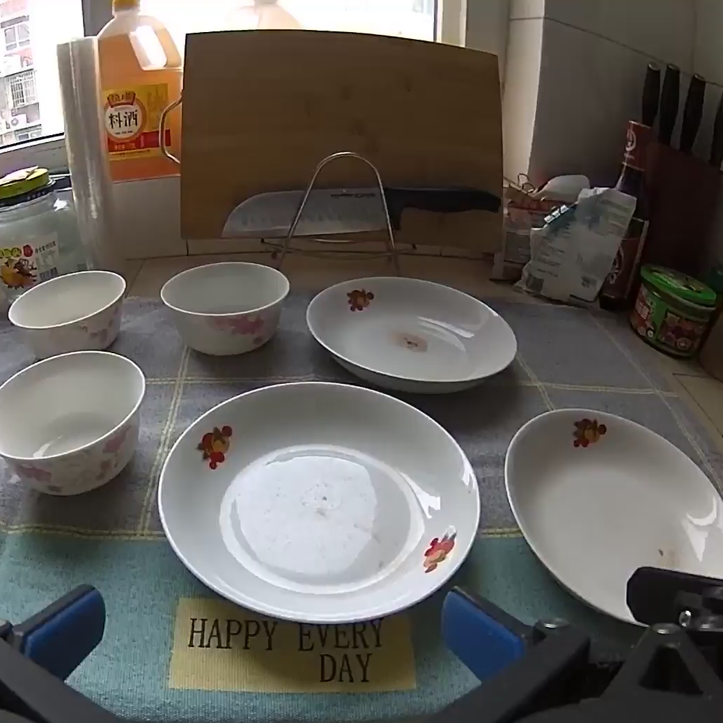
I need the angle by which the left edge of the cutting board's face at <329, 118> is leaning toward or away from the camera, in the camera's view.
5° toward the camera.
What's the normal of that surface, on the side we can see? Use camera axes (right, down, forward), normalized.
x=0.14, y=0.19, z=-0.97
